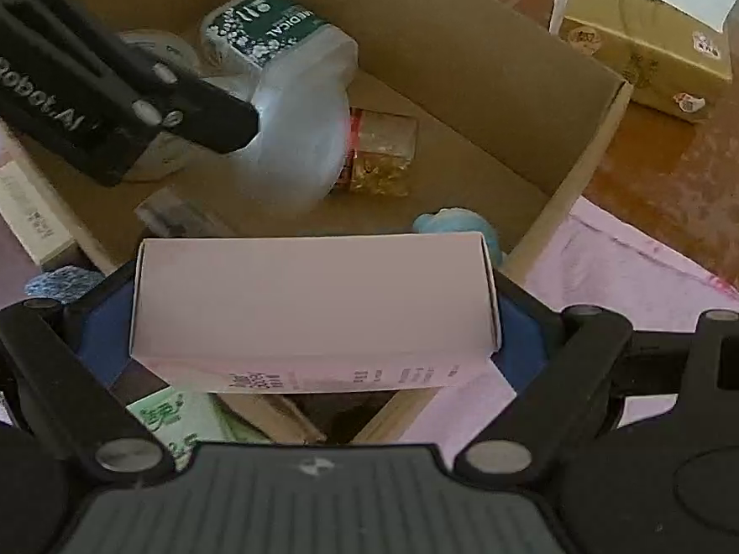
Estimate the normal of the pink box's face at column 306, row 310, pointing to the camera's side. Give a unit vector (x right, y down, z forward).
[0.08, -0.36, -0.93]
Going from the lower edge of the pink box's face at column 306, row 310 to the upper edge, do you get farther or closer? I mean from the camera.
Farther.
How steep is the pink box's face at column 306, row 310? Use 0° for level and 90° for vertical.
5°.
